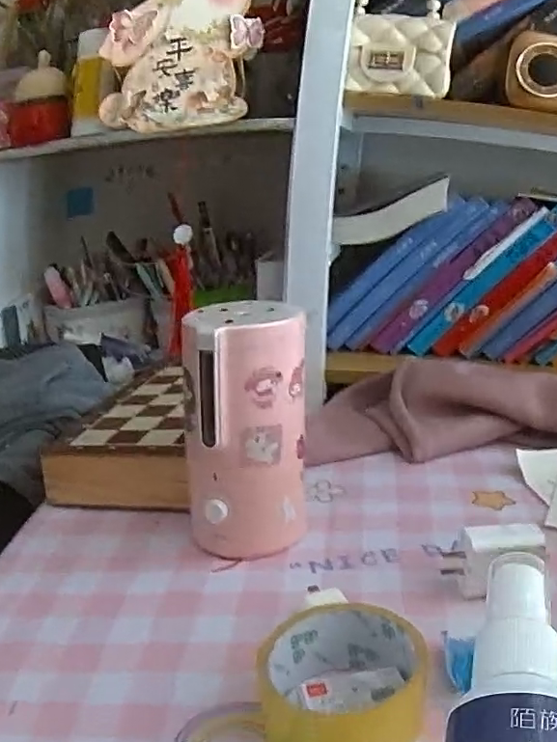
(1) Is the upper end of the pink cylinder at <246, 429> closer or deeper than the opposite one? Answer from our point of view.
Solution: Closer
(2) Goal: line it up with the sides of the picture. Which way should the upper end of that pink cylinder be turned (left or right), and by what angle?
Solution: Turn it left by 1 deg
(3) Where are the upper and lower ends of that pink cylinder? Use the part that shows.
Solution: <251, 301> and <246, 559>
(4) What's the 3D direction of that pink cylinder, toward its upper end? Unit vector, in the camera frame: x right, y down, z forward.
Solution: x=0.03, y=-0.96, z=-0.28
